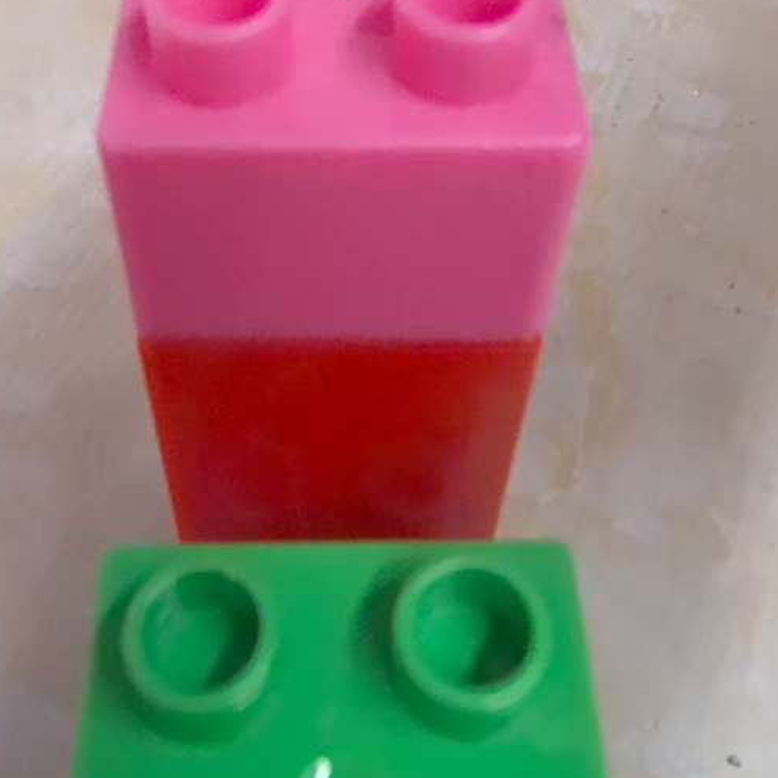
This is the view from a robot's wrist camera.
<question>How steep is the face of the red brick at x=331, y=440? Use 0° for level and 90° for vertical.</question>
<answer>87°</answer>
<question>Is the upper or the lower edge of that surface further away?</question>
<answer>The lower edge</answer>
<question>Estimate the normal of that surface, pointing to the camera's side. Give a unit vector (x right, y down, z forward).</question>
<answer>[0.02, 0.78, -0.62]</answer>
